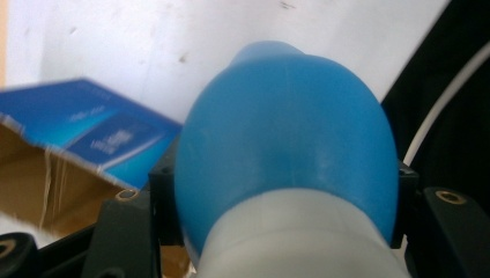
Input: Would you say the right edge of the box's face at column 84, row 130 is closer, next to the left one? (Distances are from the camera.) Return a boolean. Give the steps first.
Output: Normal (right, down, forward): (0.44, -0.82, -0.36)
Result: false
